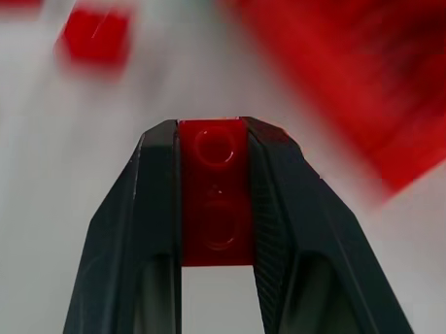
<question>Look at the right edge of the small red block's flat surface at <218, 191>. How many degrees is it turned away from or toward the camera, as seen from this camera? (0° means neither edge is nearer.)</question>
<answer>away by 5 degrees</answer>
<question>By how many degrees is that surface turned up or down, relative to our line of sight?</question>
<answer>up by 4 degrees</answer>
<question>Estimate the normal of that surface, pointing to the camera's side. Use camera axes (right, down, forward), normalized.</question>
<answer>x=0.09, y=-0.14, z=-0.99</answer>
